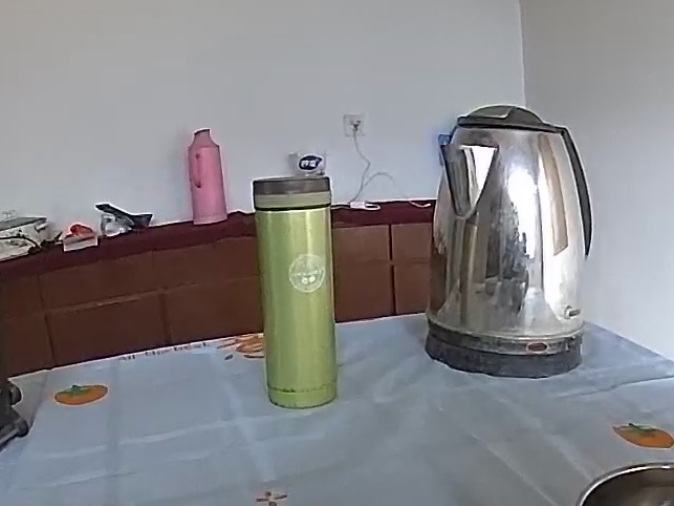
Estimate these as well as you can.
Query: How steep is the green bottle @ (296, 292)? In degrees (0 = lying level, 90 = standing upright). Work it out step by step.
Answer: Ends: upper (294, 176); lower (298, 408)
Axis, lower to upper (right, down, forward): (0.00, -0.99, -0.12)
Up: (-0.05, -0.98, -0.16)
Result: 86 degrees
